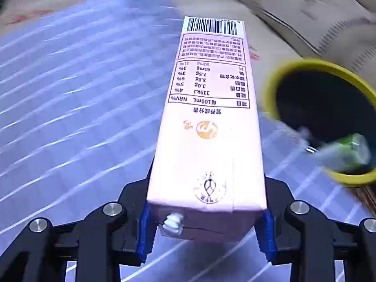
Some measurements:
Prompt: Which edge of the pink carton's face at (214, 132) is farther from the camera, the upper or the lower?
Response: upper

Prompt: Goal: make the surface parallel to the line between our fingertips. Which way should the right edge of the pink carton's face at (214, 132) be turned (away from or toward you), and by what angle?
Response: 0 deg

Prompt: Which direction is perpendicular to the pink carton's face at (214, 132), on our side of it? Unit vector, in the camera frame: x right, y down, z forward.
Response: [-0.04, -0.52, -0.86]

